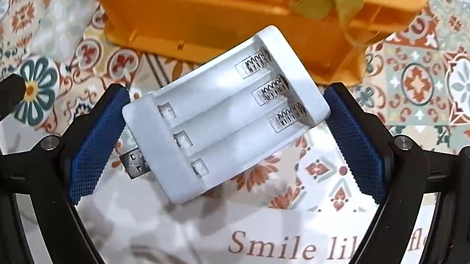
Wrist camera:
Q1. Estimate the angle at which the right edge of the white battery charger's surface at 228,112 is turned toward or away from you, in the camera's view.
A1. away by 1°

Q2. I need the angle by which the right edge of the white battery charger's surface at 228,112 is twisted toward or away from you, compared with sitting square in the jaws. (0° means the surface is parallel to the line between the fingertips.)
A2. 0°

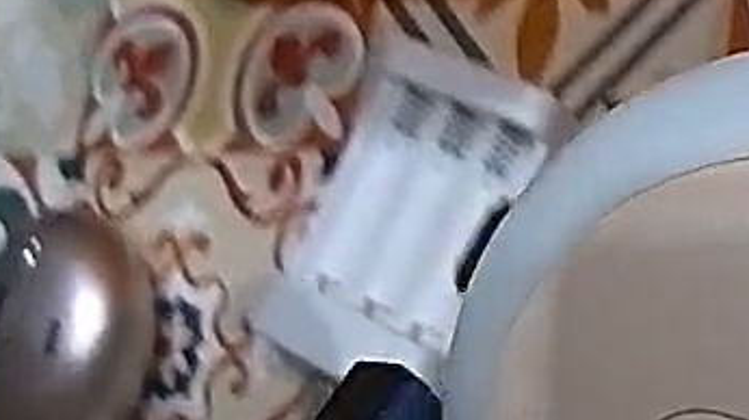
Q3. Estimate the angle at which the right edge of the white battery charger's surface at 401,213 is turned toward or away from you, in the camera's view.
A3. toward by 27°

